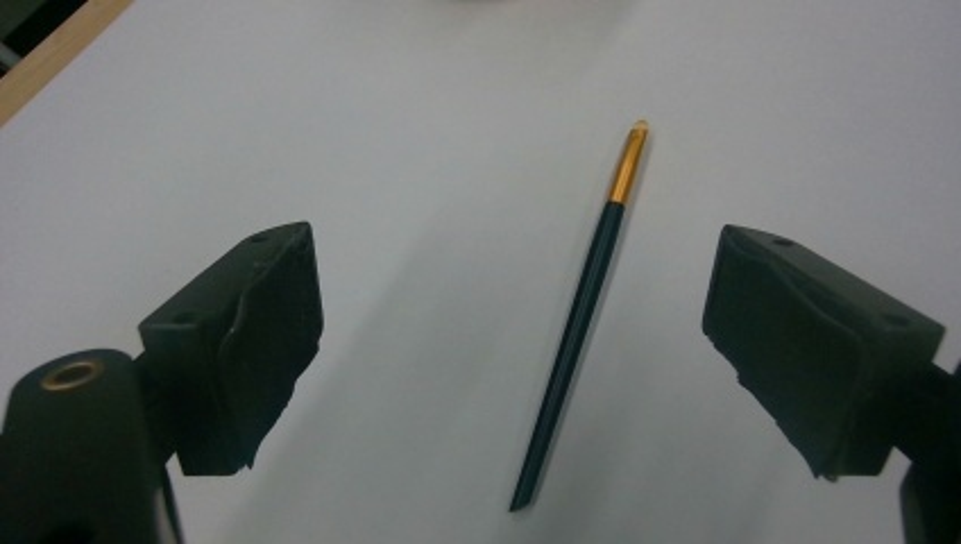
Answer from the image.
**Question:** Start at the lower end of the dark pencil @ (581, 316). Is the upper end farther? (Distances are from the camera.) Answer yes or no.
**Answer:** Yes.

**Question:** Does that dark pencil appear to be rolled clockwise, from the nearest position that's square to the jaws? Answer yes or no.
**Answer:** Yes.

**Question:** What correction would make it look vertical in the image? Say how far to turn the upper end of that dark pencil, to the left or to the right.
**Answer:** Turn it 17 deg to the left.

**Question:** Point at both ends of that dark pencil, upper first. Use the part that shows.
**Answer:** (641, 122) and (518, 514)

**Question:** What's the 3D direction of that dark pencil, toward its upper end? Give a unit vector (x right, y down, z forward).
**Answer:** (0.35, -0.88, 0.32)

